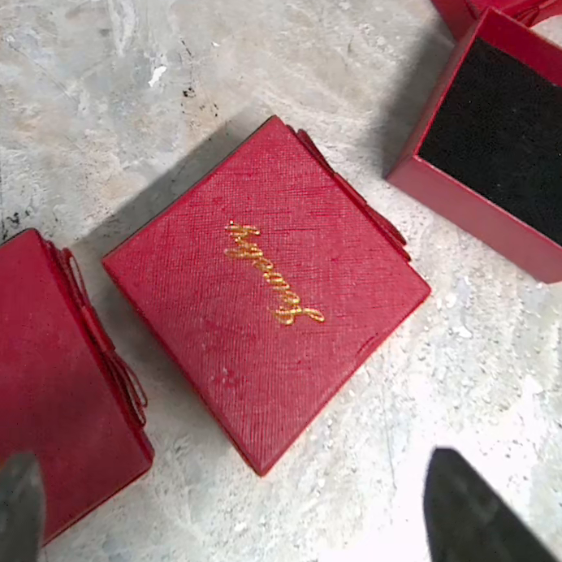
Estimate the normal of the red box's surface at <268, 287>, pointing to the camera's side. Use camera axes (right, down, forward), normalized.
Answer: [0.16, -0.15, -0.98]
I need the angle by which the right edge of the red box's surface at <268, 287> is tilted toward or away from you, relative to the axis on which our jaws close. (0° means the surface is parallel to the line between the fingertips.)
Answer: away from me by 5°
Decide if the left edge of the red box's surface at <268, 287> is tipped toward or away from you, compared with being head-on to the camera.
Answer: toward me
